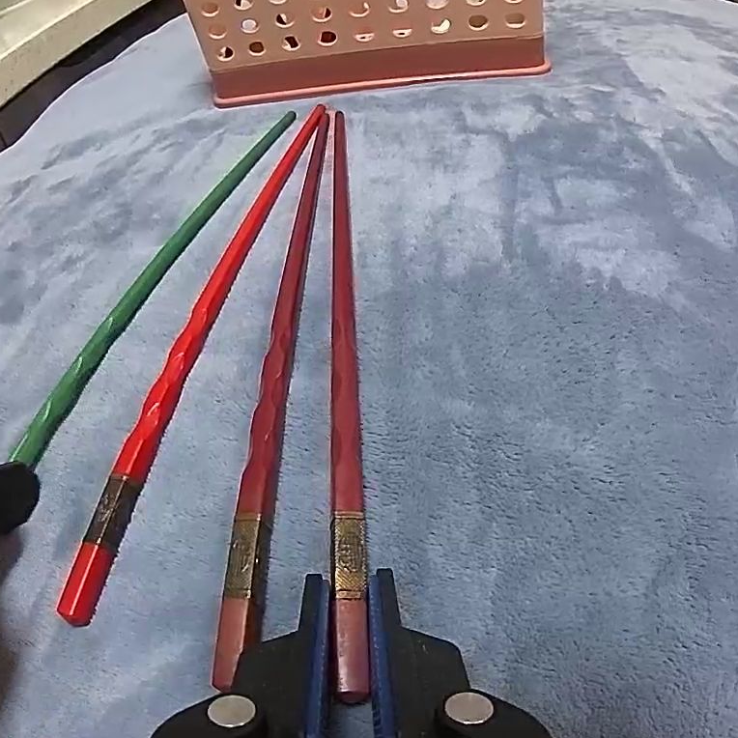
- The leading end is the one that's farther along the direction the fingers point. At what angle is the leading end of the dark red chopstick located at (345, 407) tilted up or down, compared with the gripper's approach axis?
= Up by 40 degrees.
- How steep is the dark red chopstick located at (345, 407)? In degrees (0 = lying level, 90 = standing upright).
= 1 degree.
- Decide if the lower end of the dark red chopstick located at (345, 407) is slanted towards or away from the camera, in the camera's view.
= Towards.
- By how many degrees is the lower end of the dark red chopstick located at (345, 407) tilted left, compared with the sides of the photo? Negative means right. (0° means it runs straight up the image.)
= -1
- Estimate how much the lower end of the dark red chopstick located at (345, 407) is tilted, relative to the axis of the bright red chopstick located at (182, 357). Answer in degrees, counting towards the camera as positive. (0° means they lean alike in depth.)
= 5
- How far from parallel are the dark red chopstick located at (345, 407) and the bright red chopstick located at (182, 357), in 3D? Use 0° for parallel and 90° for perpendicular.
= 14 degrees.
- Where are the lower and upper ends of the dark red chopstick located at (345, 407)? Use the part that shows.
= (352, 703) and (339, 112)
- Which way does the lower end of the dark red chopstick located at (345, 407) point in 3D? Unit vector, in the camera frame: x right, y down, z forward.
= x=0.04, y=0.74, z=-0.67
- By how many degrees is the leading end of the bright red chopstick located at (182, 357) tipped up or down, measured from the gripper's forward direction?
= Up by 44 degrees.
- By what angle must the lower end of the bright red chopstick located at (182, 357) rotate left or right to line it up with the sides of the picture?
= Turn it right by 26 degrees.
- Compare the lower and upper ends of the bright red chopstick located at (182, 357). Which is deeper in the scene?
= Upper.
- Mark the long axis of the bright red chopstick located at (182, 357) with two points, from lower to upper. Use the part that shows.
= (70, 624) and (322, 105)
